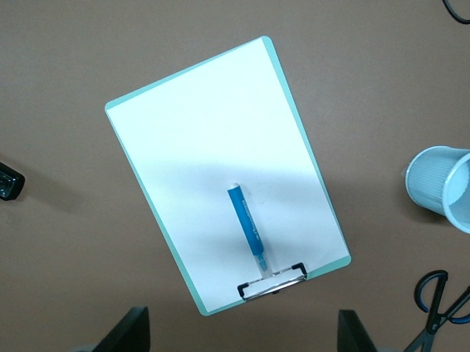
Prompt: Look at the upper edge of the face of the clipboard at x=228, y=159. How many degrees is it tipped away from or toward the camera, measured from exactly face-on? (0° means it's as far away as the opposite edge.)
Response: toward the camera by 3°

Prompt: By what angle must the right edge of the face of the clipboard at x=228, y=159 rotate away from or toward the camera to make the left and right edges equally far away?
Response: turn it away from the camera by 7°

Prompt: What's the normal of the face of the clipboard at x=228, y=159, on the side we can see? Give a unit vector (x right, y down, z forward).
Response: [-0.11, 0.11, -0.99]

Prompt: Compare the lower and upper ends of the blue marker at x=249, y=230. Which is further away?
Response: the lower end

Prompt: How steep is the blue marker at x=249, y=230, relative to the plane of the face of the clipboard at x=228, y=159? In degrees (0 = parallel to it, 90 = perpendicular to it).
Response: 4°

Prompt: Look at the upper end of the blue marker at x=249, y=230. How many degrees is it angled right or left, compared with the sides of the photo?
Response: left by 21°

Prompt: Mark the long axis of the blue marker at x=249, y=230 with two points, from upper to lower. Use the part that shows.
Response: x=232, y=184 and x=267, y=276

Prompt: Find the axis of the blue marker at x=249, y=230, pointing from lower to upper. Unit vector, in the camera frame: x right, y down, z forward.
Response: [-0.34, -0.93, -0.14]

